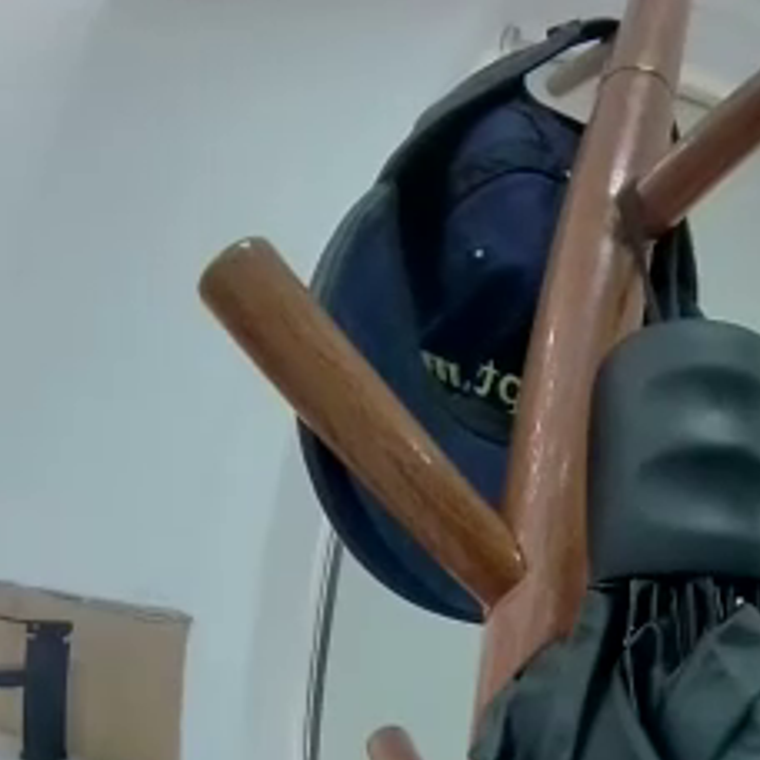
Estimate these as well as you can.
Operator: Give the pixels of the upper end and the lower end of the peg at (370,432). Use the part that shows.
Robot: (222,250) and (511,588)
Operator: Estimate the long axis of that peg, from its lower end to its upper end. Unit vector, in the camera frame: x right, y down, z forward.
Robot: (-0.63, -0.78, 0.04)
